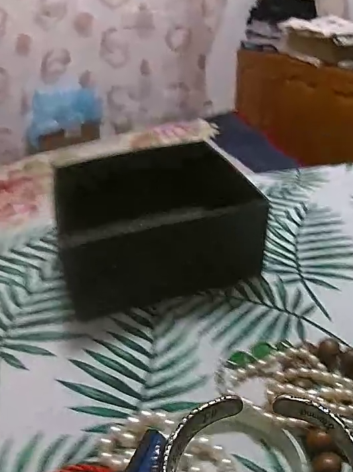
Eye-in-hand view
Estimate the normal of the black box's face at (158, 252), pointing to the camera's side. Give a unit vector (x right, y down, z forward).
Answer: [0.29, 0.51, -0.81]
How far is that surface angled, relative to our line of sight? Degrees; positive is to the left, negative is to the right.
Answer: -18
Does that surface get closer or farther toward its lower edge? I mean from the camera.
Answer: Farther.
